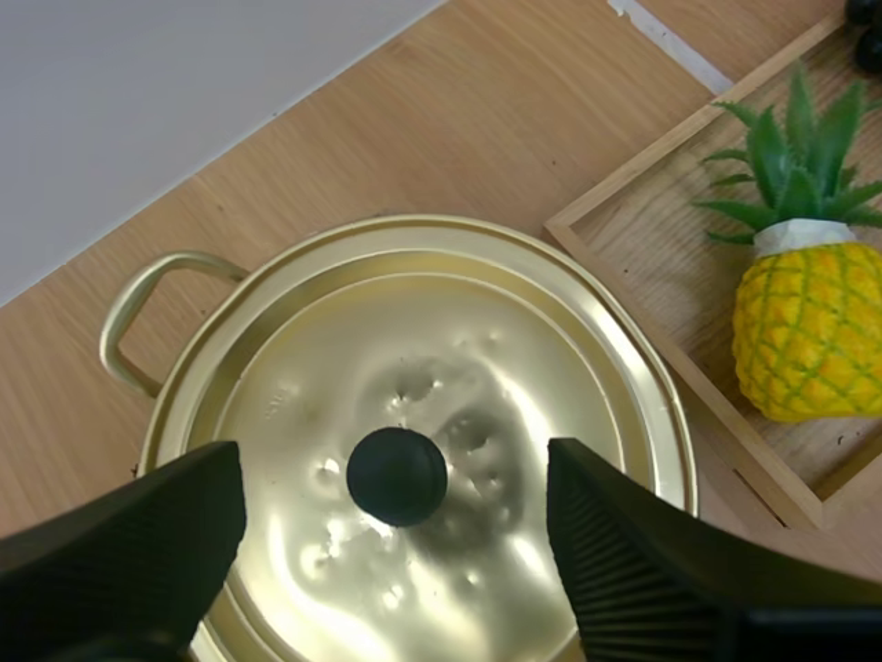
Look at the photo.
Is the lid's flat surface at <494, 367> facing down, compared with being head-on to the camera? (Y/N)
N
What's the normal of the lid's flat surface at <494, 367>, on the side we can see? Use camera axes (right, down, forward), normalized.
[-0.10, -0.30, -0.95]
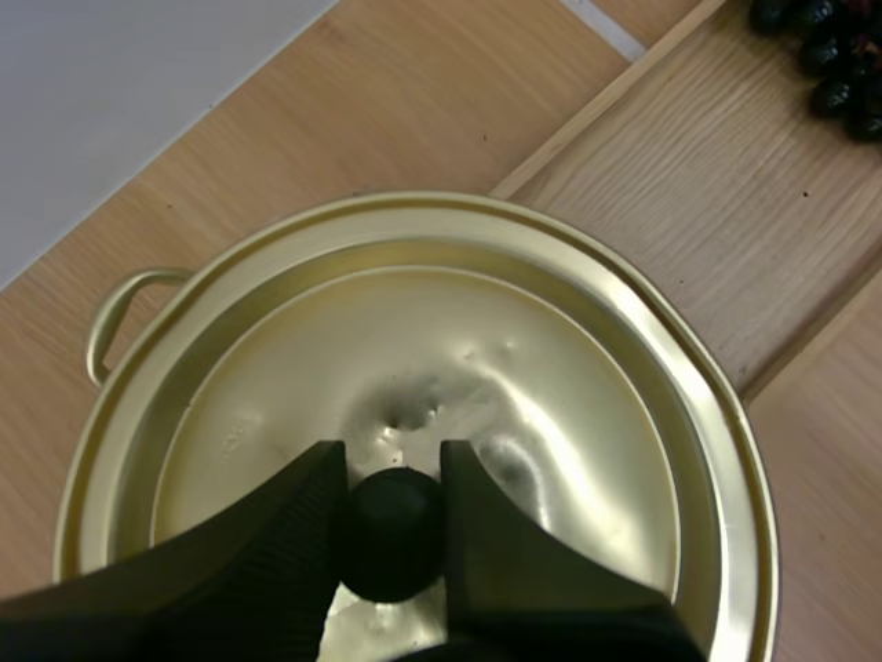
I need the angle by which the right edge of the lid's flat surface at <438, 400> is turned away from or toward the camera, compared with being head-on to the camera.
5 degrees toward
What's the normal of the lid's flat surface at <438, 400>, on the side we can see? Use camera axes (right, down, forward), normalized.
[-0.08, -0.17, -0.98]
